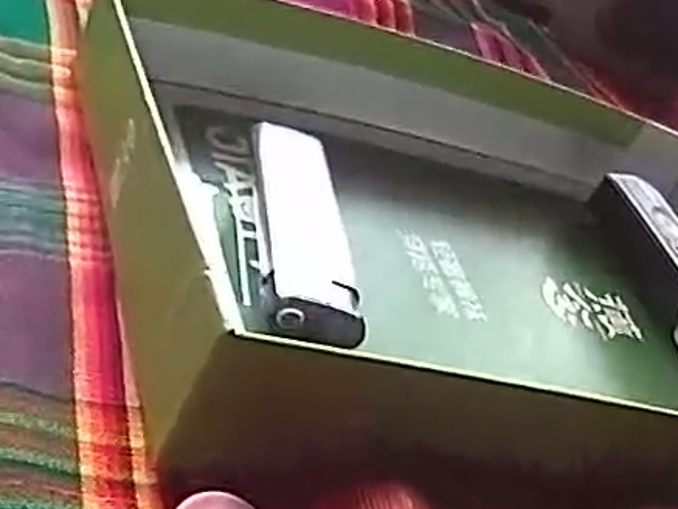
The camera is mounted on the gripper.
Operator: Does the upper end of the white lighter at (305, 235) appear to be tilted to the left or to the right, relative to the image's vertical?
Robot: to the left
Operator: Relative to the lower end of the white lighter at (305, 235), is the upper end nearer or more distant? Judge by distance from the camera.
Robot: more distant
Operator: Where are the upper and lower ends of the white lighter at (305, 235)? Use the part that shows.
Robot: (284, 118) and (323, 352)
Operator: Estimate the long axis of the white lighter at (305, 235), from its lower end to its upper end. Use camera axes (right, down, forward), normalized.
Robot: x=-0.12, y=-0.63, z=0.77
